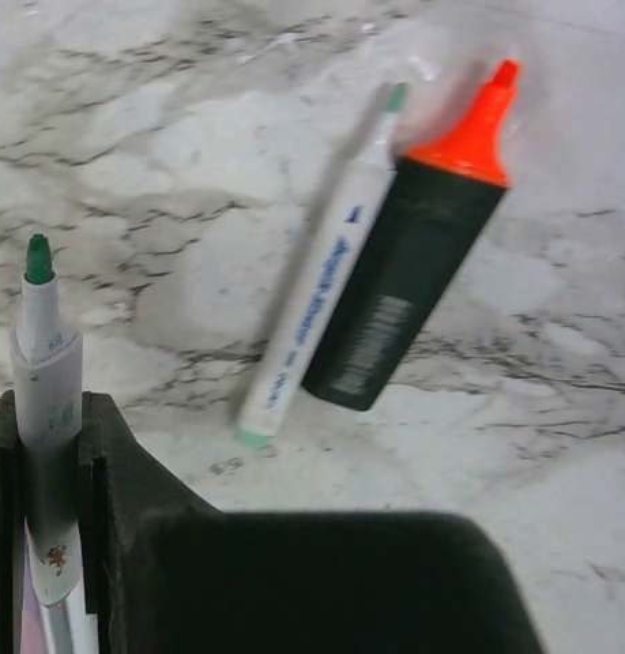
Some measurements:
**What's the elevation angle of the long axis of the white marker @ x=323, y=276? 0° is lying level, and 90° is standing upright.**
3°

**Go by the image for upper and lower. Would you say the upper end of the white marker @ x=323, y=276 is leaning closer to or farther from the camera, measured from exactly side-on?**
closer to the camera

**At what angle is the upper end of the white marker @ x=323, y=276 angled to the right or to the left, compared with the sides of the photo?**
24° to the right

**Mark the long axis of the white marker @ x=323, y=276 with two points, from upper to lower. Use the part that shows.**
x=407, y=85 and x=248, y=444

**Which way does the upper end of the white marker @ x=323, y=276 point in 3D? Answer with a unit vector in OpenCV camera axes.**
x=0.38, y=-0.89, z=-0.26

